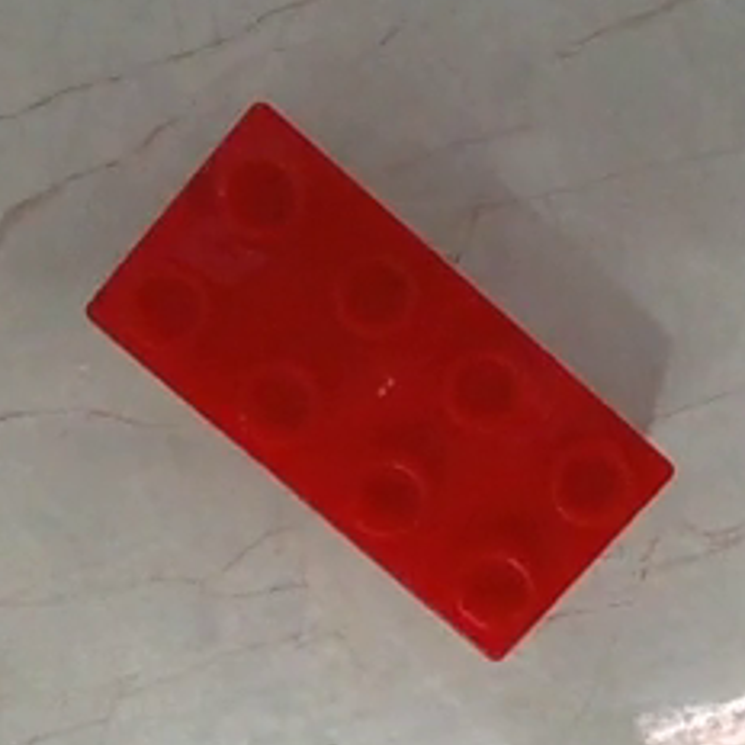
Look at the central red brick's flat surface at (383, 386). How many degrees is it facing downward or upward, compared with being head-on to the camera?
3 degrees down

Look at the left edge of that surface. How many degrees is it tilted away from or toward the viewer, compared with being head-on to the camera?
2 degrees toward

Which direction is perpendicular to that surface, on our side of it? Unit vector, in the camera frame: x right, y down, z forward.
[0.02, 0.05, -1.00]

